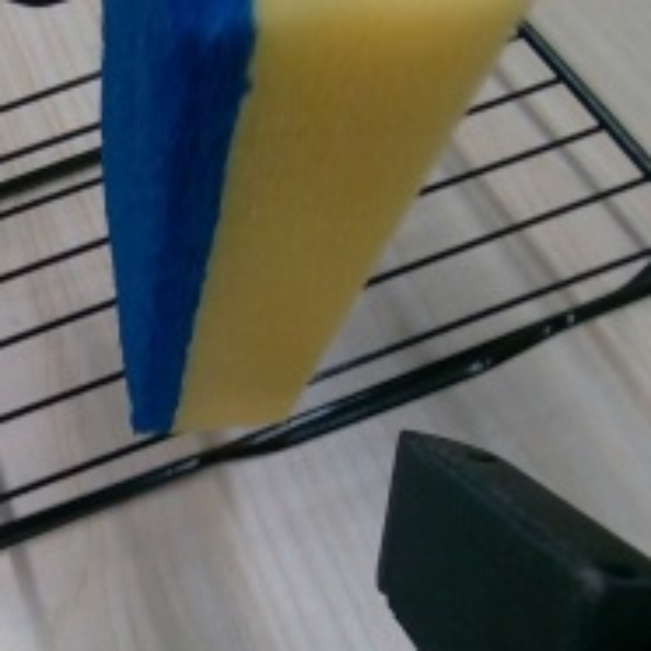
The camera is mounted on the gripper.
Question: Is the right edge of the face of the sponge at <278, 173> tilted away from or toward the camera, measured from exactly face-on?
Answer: away

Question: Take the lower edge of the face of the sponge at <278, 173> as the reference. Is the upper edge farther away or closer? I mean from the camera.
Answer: closer

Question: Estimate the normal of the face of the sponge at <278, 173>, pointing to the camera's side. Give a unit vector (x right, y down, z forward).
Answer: x=0.27, y=0.83, z=-0.50

